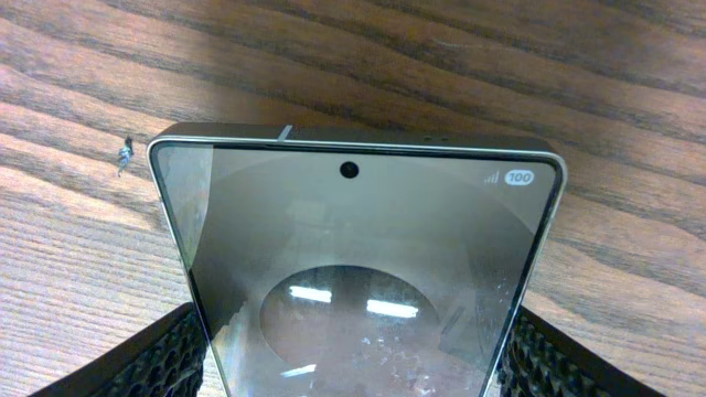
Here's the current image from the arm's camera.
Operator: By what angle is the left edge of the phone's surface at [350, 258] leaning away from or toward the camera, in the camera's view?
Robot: 7 degrees away
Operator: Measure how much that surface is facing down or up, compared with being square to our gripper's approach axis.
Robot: 1 degree down
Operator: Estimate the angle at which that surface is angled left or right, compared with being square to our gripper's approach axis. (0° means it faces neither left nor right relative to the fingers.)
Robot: 4 degrees left
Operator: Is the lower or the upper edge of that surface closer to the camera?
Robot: upper
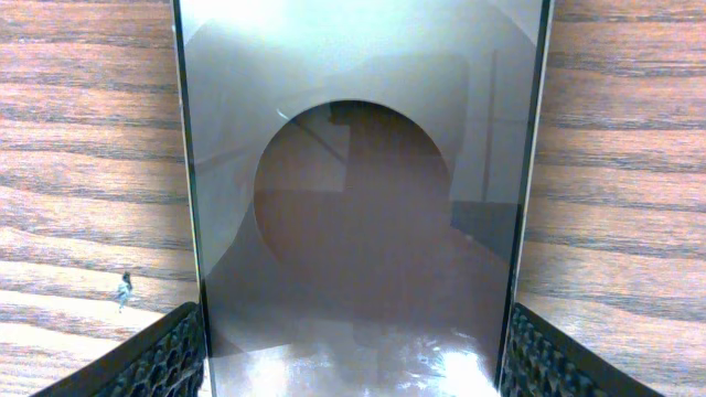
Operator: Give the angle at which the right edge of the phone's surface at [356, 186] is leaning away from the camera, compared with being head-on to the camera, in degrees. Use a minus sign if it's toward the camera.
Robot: -1
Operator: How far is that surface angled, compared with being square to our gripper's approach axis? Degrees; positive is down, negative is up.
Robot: -12
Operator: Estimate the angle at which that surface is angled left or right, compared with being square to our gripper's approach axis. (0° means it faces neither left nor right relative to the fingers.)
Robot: 1 degree left
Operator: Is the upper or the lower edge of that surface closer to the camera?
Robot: upper
